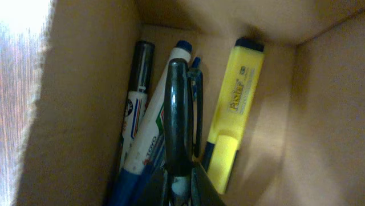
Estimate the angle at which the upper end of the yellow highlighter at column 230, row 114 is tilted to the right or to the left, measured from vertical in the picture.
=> Right by 14 degrees.
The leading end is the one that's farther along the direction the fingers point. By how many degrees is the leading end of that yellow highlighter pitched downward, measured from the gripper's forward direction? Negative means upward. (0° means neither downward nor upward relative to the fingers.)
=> -60
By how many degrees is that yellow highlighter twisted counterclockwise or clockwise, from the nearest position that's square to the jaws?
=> CW by 18 degrees.
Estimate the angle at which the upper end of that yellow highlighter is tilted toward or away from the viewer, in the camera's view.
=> Away by 6 degrees.
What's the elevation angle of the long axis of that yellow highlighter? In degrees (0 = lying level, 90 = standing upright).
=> 2 degrees.
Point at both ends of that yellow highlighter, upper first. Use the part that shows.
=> column 249, row 38 and column 210, row 190
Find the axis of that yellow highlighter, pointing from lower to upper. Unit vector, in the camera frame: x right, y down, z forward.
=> x=0.27, y=-0.96, z=0.08
